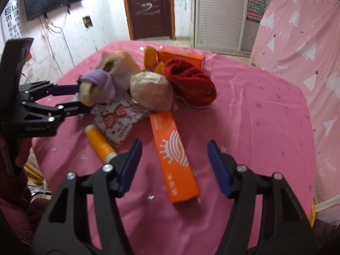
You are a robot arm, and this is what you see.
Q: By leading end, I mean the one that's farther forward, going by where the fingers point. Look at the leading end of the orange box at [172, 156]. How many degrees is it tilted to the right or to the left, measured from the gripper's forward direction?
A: to the left by 18 degrees
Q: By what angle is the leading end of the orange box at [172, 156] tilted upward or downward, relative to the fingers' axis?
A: upward by 34 degrees
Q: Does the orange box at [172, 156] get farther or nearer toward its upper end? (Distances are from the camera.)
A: farther
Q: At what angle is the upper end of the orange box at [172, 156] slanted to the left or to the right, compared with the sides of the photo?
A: to the left by 16 degrees
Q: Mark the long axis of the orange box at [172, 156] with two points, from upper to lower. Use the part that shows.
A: [160, 112] and [185, 200]
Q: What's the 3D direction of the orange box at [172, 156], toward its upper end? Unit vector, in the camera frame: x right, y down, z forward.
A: x=-0.24, y=-0.80, z=0.55
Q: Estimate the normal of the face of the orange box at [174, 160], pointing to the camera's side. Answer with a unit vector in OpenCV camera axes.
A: x=-0.06, y=-0.55, z=-0.83
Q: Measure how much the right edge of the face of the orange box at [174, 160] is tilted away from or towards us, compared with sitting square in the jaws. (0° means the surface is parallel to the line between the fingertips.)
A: towards us by 2 degrees
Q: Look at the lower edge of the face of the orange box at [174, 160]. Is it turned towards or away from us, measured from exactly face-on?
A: towards us
